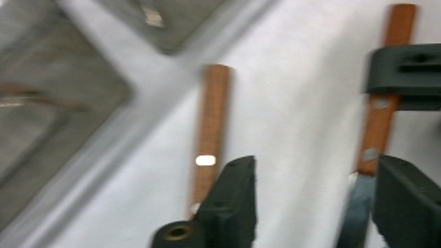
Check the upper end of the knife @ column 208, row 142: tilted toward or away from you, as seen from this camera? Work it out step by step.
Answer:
Ends: upper column 221, row 64; lower column 196, row 219
Axis, lower to upper (right, down, forward): (0.15, -0.94, 0.32)
Result: away
